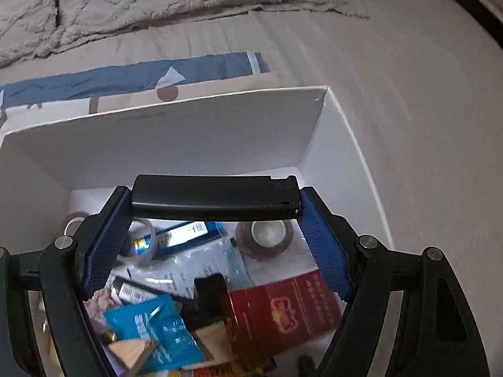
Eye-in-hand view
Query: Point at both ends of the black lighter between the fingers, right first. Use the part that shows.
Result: x=302, y=197 and x=130, y=194
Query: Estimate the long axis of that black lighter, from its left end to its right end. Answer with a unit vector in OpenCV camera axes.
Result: [1.00, 0.00, 0.09]
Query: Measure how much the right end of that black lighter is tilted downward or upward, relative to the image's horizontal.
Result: Down by 1°
